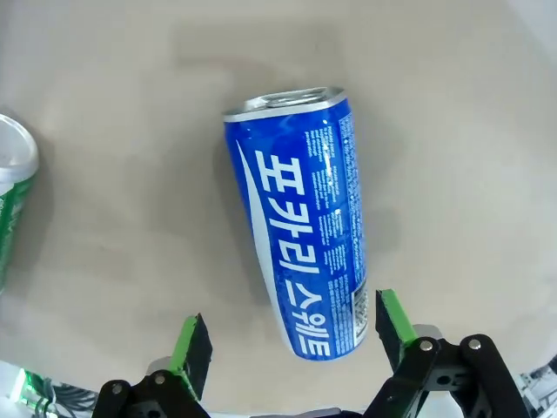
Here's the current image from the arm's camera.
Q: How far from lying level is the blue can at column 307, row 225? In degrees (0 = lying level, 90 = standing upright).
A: 1 degree.
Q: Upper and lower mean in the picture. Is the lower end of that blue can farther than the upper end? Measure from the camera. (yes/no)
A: Yes.
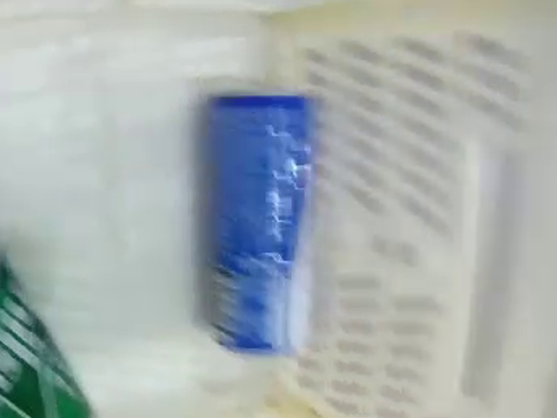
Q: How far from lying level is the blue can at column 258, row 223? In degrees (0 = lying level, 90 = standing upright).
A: 1 degree.
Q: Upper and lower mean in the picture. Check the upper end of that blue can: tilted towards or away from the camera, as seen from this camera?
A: Towards the camera.
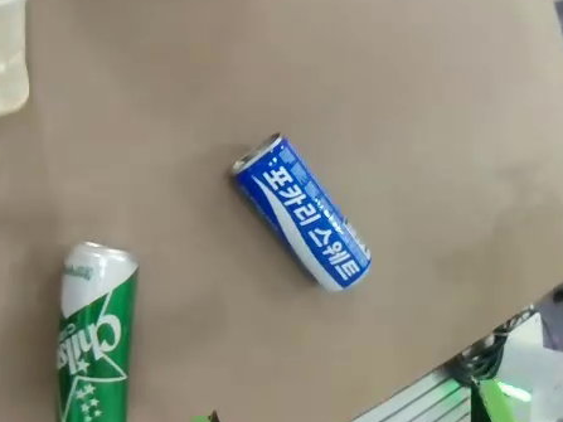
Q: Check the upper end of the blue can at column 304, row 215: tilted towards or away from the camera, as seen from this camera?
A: Towards the camera.
